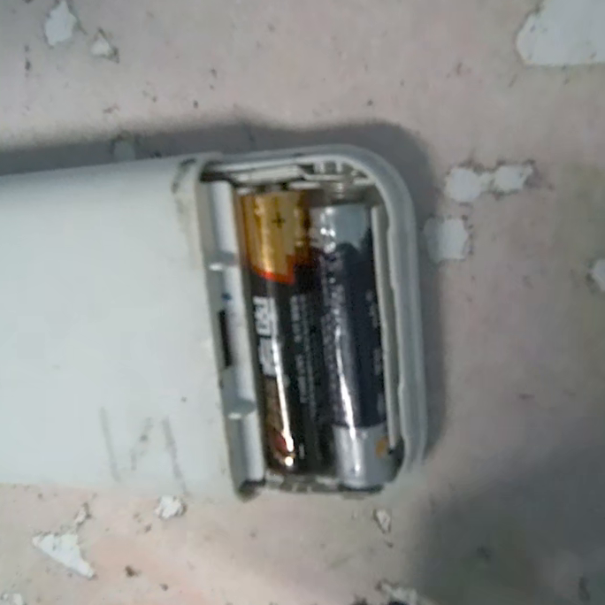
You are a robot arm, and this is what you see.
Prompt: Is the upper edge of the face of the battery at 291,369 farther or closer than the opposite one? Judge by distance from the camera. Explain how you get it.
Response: Normal (right, down, forward): x=-0.26, y=0.22, z=-0.94
Result: closer

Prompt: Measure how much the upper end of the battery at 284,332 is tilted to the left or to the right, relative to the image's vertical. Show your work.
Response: Ends: upper 271,190; lower 297,477
Result: 5° left

